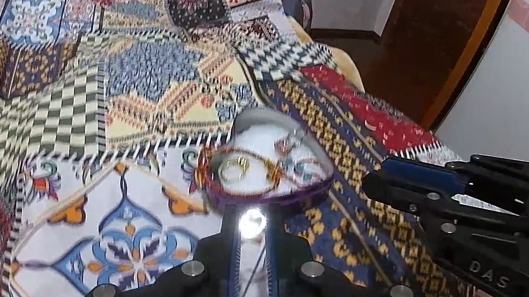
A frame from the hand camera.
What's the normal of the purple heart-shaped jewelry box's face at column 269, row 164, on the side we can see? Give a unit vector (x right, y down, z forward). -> (0.08, -0.68, -0.73)
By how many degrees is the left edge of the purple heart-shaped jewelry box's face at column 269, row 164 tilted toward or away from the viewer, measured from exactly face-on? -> Toward by 7 degrees.
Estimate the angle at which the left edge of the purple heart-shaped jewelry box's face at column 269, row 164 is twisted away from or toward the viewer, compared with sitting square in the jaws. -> Toward by 3 degrees.
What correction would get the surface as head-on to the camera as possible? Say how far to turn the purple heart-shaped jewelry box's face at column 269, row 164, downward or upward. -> Turn it down by 40 degrees.
